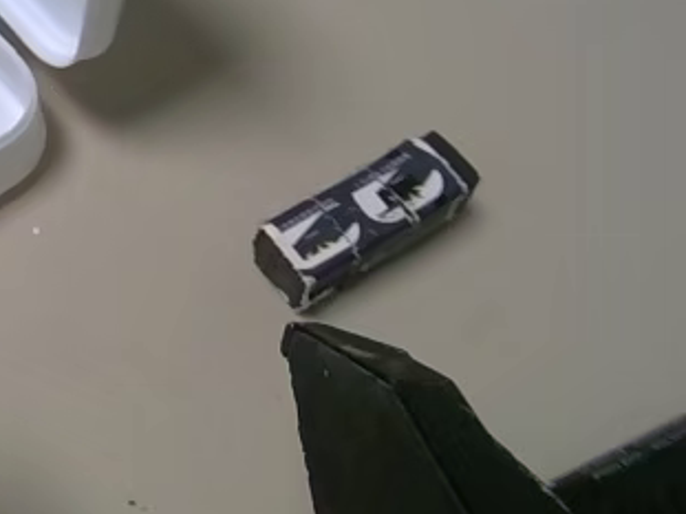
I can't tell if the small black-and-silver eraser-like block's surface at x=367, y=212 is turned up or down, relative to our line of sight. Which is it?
Up.
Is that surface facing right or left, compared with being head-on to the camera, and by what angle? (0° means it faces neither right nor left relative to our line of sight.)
16° right.
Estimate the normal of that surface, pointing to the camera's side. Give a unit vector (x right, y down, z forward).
[0.23, -0.41, -0.88]
